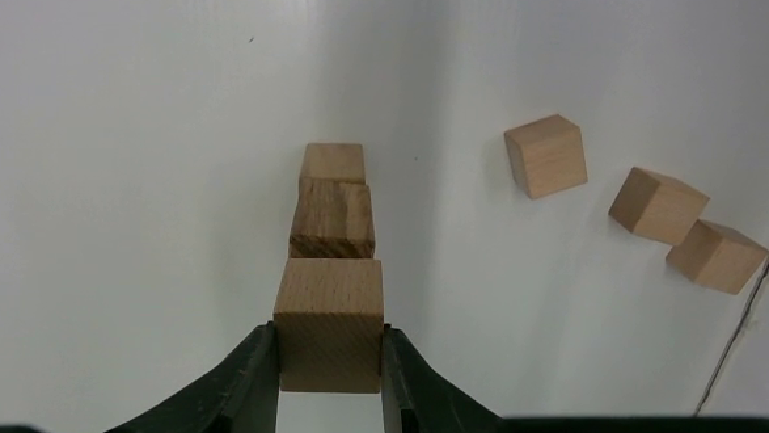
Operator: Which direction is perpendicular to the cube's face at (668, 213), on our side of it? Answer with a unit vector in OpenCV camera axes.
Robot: [0.03, 0.38, -0.92]
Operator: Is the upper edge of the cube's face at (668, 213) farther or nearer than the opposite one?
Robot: nearer
